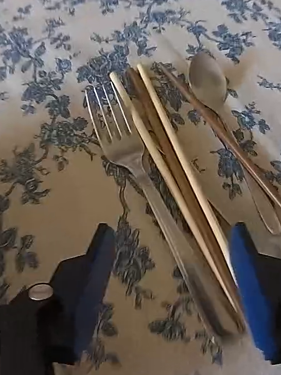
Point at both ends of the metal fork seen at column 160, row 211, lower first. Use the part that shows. column 233, row 333 and column 91, row 86
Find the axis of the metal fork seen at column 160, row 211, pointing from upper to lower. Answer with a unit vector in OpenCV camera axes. (0.44, 0.80, -0.40)
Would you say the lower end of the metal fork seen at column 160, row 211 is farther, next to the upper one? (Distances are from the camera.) No
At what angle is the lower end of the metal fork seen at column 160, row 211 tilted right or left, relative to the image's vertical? 30 degrees right
